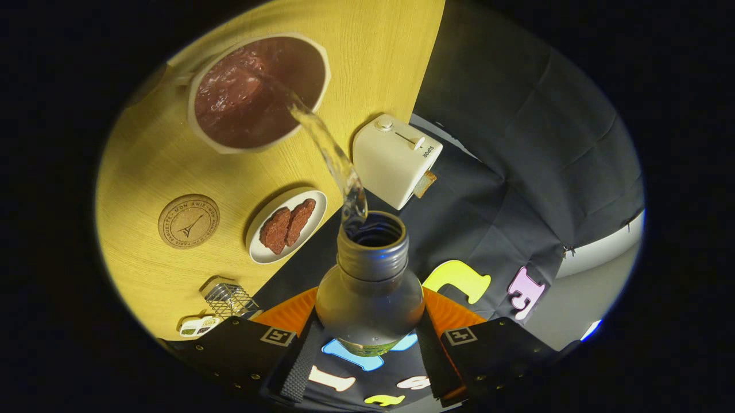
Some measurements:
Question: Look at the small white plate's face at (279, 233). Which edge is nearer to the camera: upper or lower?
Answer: the upper edge

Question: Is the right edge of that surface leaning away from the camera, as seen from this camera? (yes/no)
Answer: yes

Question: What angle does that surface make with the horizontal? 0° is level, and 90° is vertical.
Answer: 1°

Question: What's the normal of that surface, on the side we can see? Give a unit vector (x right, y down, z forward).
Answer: [0.81, 0.54, -0.24]

